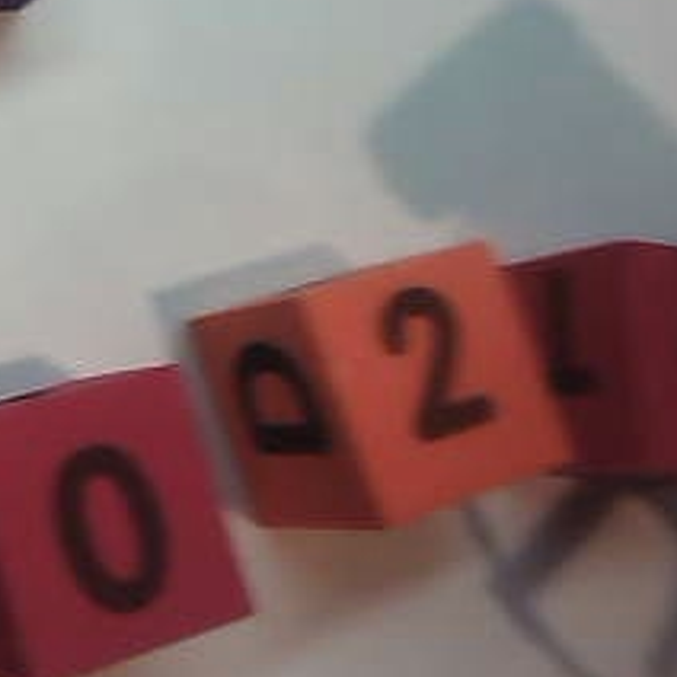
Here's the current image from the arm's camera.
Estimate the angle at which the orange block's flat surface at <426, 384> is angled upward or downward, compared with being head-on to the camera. 6 degrees upward
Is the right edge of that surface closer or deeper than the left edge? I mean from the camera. Deeper
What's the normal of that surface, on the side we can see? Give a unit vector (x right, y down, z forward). [0.55, -0.10, -0.83]
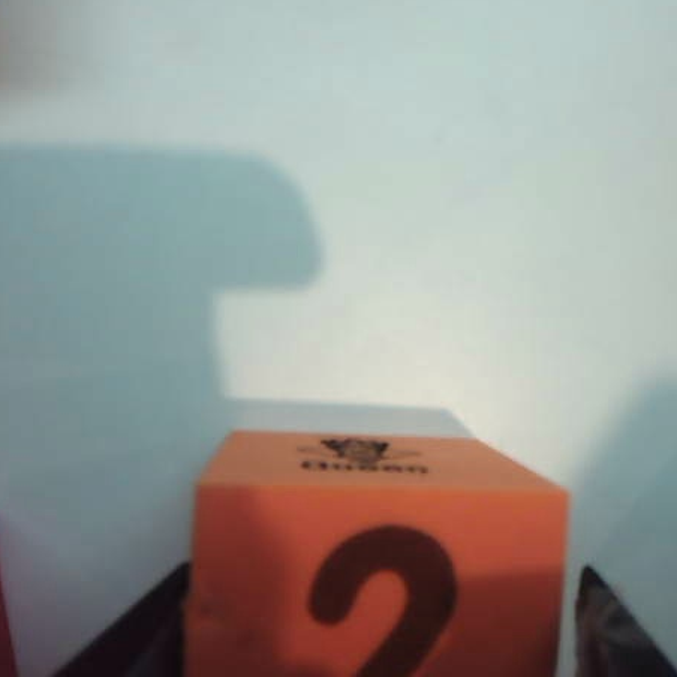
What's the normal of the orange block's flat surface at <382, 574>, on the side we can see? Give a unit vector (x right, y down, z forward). [0.06, -0.02, -1.00]
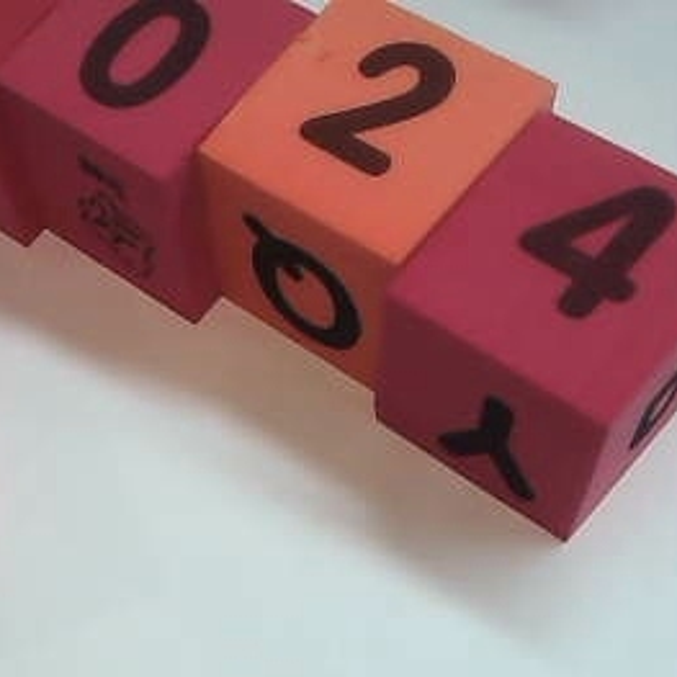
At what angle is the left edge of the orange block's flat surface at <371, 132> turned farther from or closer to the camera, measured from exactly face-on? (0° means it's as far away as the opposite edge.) 1 degree farther from the camera
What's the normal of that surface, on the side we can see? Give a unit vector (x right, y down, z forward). [-0.03, -0.54, -0.84]
